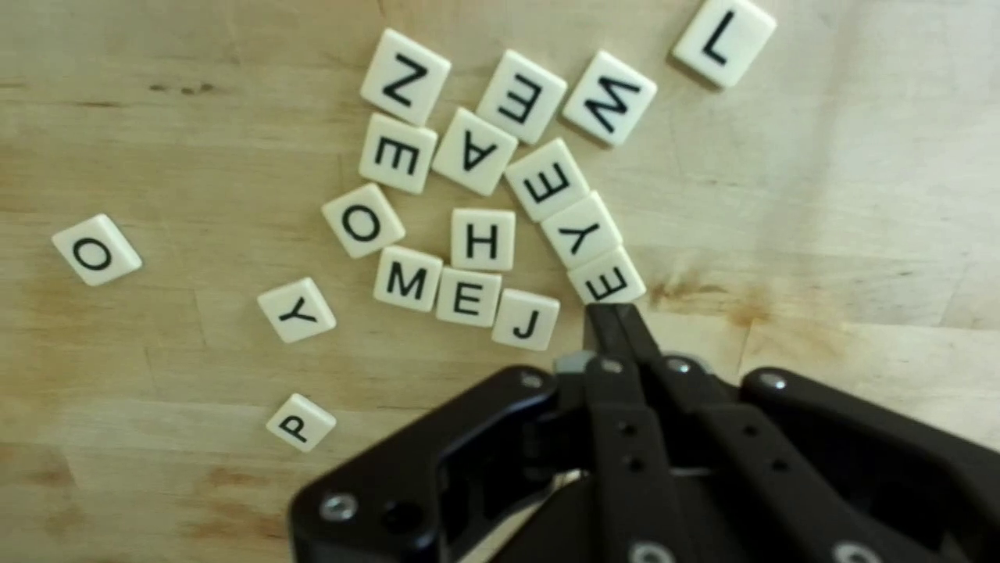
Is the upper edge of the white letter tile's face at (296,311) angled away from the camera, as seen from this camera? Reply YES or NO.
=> NO
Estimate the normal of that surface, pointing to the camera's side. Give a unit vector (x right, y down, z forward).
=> (-0.02, 0.43, -0.90)
